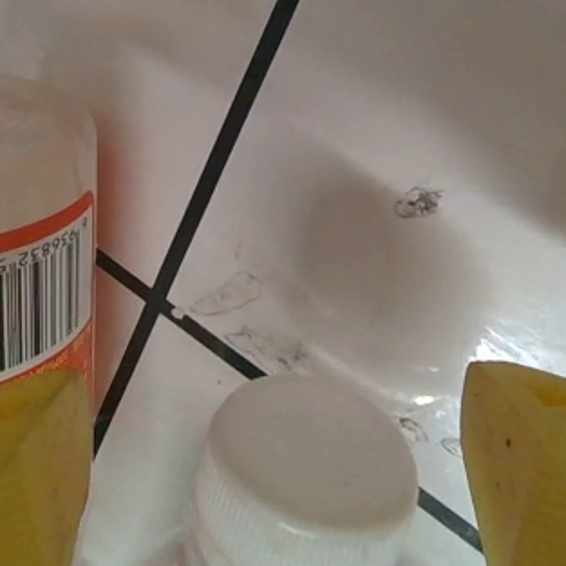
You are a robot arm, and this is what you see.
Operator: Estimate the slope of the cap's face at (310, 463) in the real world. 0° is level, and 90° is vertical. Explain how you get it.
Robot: Normal (right, down, forward): [0.17, -0.83, -0.52]
Up: [-0.42, 0.37, -0.83]
Result: 87 deg
